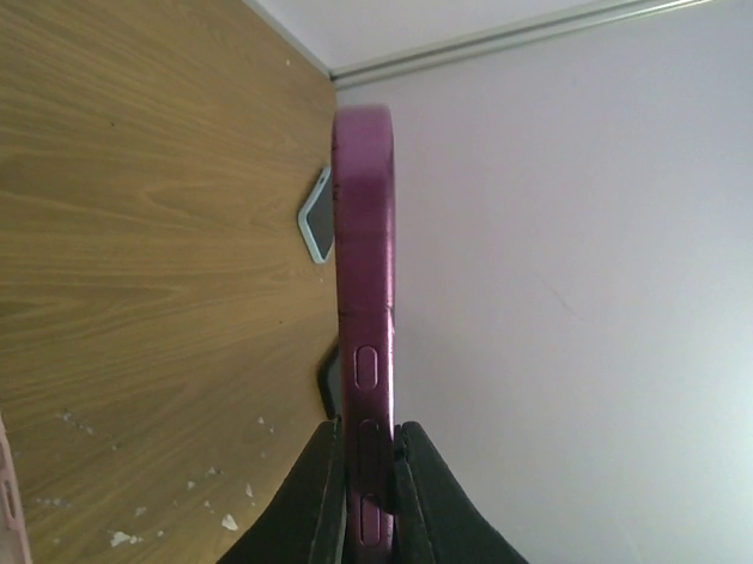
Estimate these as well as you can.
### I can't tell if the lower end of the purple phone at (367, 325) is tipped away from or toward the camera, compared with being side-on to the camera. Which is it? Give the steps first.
Ends: lower (371, 563); upper (363, 106)
Axis, upper to lower (right, down, forward): [0.01, 0.99, 0.15]
Result: Away from the camera

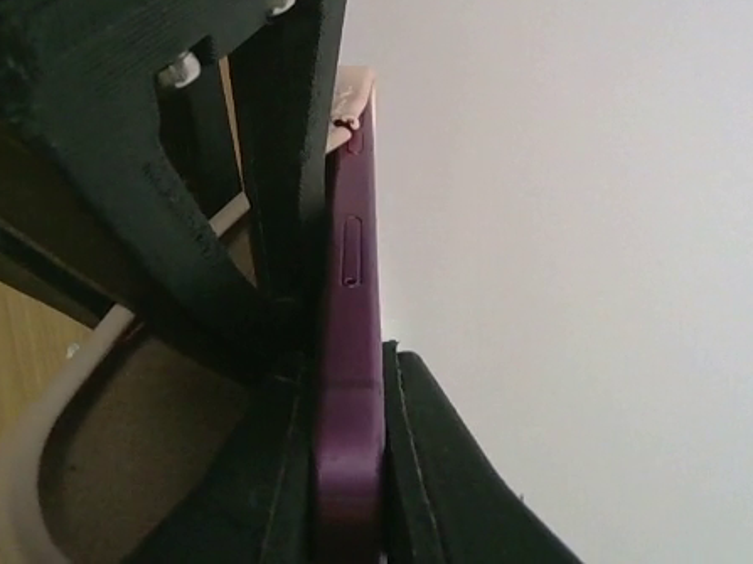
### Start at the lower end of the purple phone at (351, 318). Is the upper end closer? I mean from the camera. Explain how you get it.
Ends: upper (353, 105); lower (349, 563)
Axis, lower to upper (right, down, forward): [-0.03, -0.60, 0.80]
Result: No

